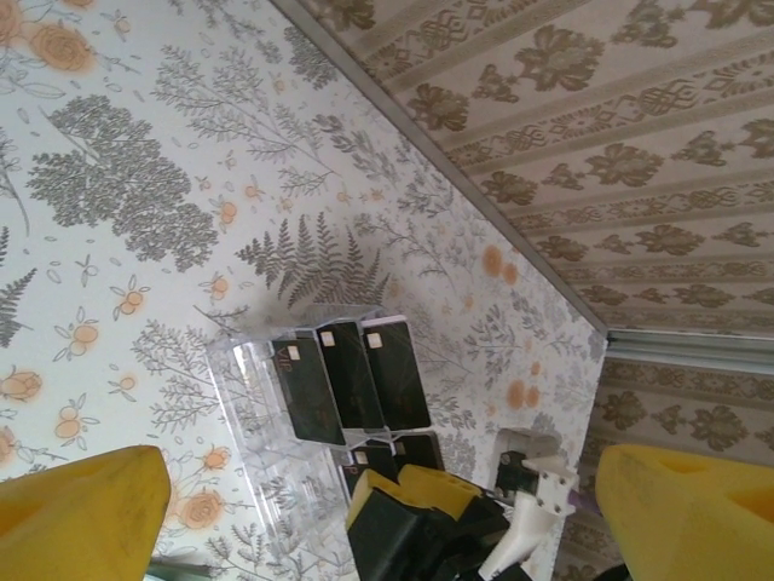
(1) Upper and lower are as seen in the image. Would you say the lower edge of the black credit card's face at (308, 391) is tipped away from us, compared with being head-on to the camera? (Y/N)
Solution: Y
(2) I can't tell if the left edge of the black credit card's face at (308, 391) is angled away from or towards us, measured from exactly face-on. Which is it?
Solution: Away from us.
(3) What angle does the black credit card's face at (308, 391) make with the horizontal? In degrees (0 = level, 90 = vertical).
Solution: 71°.
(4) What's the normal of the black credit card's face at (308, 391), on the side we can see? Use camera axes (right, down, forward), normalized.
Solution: [-0.48, 0.25, -0.84]
